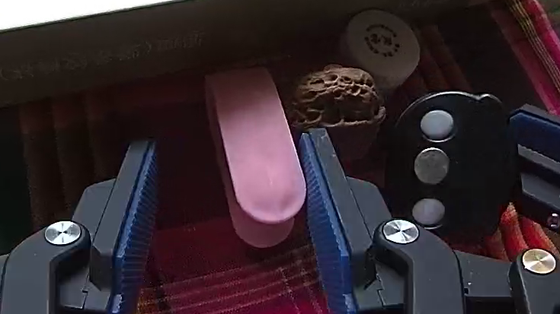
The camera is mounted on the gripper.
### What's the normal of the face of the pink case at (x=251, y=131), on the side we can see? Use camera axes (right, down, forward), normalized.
x=0.21, y=-0.46, z=-0.86

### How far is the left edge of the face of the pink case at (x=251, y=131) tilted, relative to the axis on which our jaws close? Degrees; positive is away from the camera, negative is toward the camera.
-6

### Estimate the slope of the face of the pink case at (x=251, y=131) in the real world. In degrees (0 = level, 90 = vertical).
6 degrees

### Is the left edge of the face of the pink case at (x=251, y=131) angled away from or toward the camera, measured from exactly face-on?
toward

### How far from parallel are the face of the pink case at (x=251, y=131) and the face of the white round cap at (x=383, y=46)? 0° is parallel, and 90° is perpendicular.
9 degrees

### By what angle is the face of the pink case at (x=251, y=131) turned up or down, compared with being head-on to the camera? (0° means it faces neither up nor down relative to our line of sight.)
up by 31 degrees

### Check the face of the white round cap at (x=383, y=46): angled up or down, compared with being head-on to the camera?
up

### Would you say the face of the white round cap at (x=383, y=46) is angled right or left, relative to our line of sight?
right

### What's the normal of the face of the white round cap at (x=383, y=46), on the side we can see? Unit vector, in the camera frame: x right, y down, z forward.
x=0.24, y=-0.32, z=-0.92

